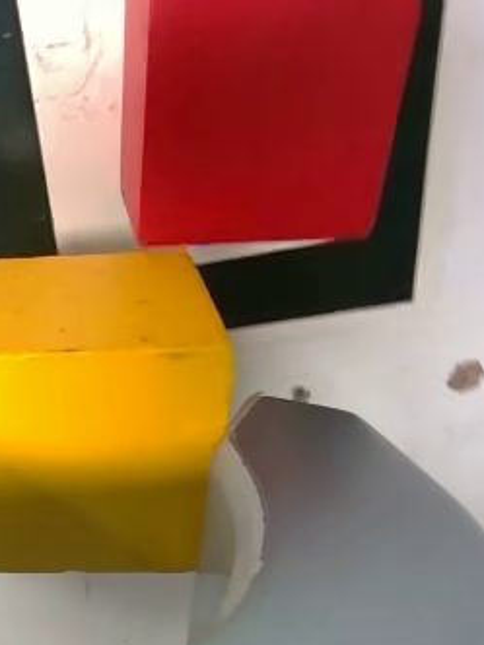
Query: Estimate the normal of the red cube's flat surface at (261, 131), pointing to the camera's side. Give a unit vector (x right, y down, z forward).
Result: (0.19, 0.38, -0.91)
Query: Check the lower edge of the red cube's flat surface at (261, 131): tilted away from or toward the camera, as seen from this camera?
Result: Away from the camera.
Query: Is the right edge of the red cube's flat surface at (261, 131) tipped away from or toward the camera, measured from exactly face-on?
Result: Away from the camera.
